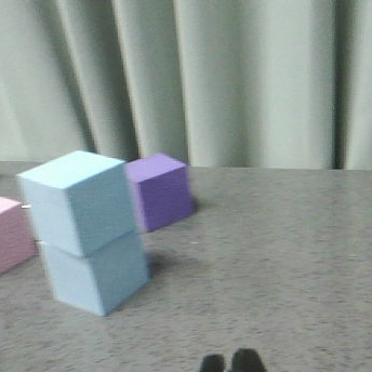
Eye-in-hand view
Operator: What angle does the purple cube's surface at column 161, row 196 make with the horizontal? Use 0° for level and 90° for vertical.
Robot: 89 deg
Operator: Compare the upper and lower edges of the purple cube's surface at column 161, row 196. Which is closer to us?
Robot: upper
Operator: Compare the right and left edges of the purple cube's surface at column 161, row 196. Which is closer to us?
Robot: left
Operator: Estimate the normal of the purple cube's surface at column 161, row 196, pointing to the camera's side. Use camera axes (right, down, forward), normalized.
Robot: x=0.51, y=0.27, z=-0.82
